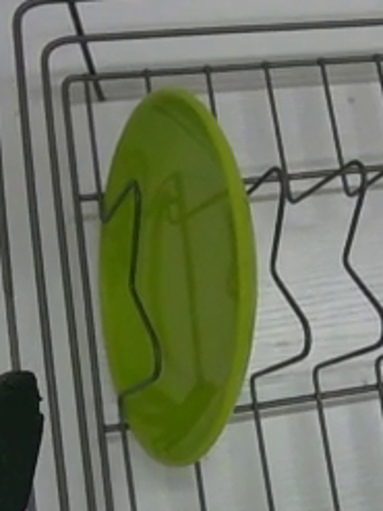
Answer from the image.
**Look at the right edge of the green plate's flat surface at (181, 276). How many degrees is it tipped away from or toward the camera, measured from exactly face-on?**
66 degrees toward

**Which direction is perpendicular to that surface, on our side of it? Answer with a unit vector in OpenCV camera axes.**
[-0.90, 0.06, -0.42]

